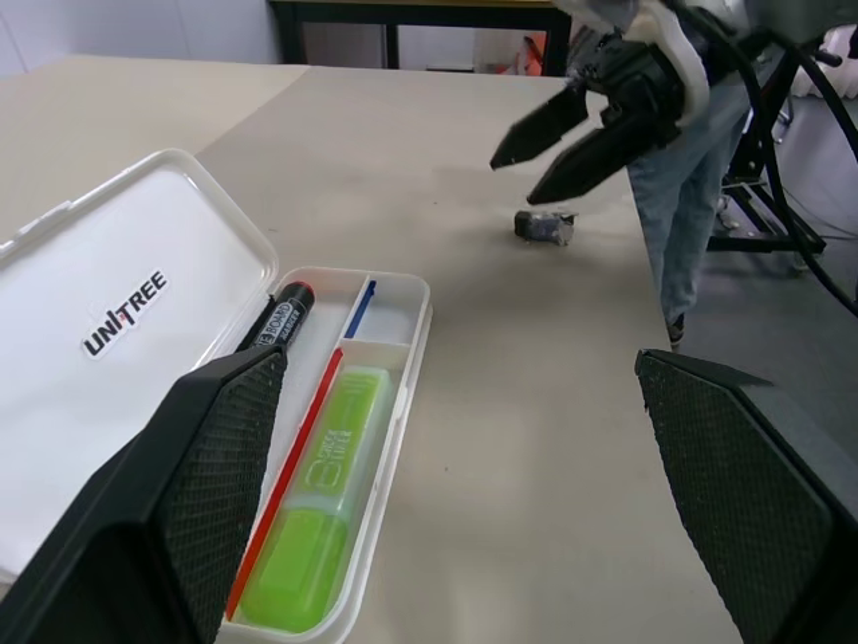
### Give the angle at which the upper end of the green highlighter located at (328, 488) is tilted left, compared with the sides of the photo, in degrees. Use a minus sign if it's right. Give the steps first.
Ends: upper (372, 365); lower (278, 630)
Result: -20

